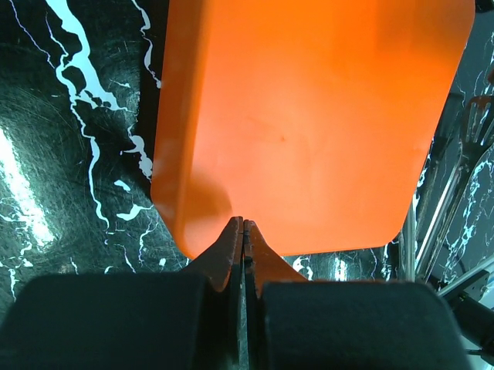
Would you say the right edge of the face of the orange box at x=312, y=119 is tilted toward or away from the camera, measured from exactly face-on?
away from the camera
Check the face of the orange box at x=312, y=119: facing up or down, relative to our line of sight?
down
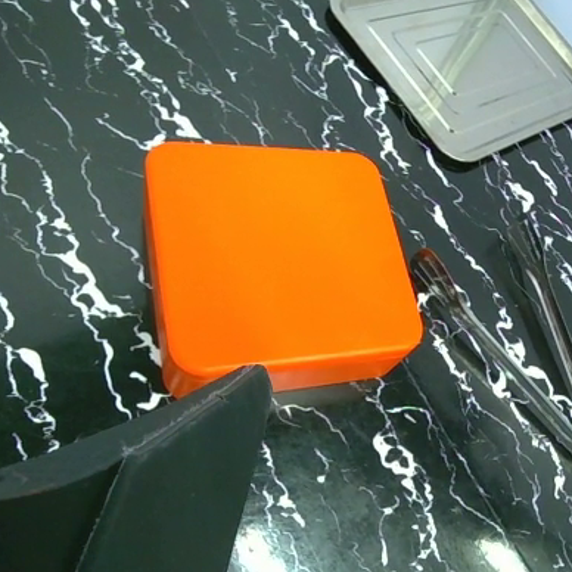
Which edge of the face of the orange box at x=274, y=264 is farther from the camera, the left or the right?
the right edge
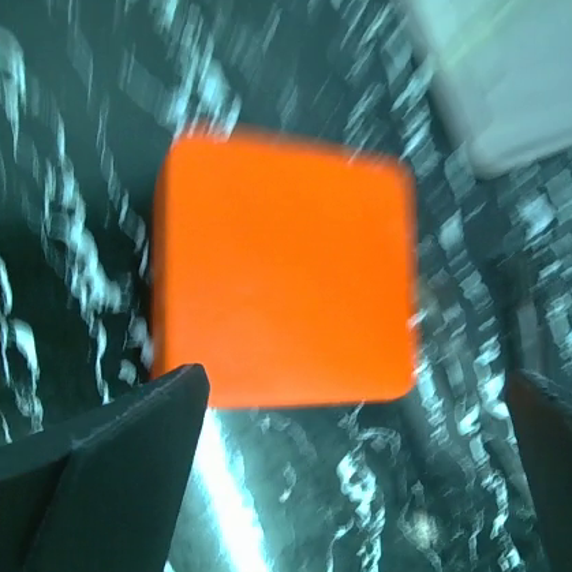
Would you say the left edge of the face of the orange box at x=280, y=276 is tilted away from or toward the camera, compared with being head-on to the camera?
toward the camera
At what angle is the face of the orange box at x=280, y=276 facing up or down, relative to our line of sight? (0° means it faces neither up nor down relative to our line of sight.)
up by 13 degrees
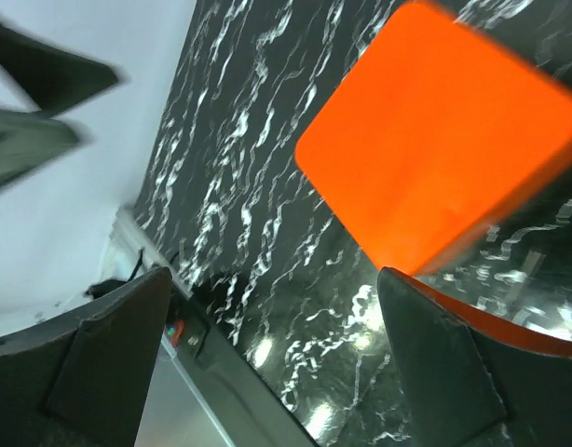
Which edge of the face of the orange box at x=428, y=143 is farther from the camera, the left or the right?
the left edge
